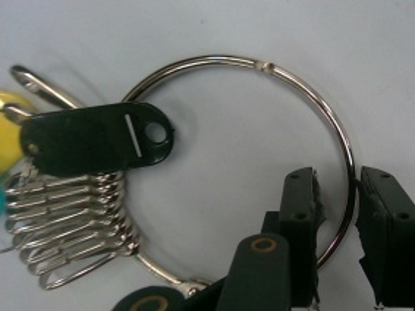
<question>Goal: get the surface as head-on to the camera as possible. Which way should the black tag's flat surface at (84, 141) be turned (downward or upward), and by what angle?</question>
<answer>turn it upward by 18 deg</answer>
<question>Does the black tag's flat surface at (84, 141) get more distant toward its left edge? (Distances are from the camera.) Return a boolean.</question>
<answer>true</answer>
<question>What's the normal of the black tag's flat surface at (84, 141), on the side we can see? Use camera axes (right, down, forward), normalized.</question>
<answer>[-0.20, 0.31, -0.93]</answer>
